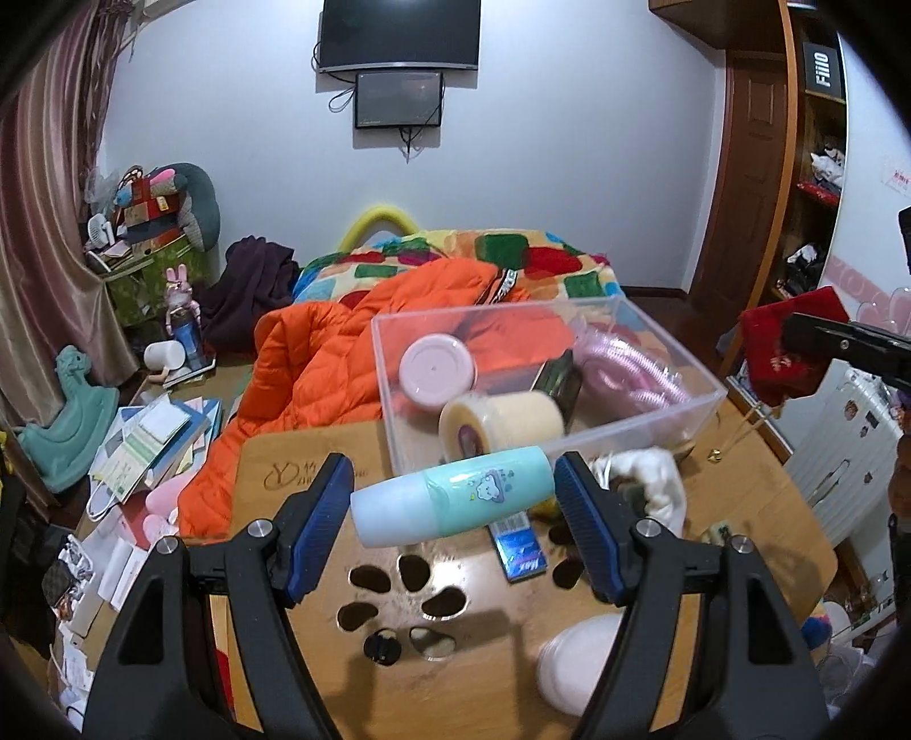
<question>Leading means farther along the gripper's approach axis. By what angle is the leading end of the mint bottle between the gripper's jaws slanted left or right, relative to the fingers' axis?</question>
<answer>Right by 71 deg.</answer>
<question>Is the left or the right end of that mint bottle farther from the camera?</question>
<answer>Right.</answer>
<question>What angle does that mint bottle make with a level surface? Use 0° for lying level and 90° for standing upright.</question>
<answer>2 deg.</answer>
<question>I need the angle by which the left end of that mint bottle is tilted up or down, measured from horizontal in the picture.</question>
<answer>Down by 18 deg.</answer>
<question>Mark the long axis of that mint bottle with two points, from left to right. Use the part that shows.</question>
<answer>(354,528) and (551,463)</answer>
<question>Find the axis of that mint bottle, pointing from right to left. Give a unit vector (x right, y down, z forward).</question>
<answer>x=-0.93, y=0.24, z=-0.27</answer>
